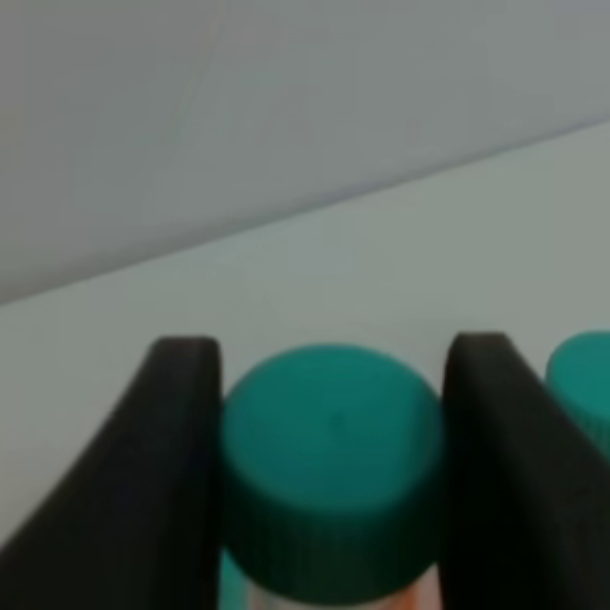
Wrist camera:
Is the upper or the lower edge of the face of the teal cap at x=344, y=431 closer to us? the lower edge
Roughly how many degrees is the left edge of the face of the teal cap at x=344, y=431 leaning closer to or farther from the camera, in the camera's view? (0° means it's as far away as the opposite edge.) 5 deg closer to the camera
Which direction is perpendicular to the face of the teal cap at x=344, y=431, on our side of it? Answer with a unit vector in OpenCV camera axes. (0.04, -0.81, -0.58)
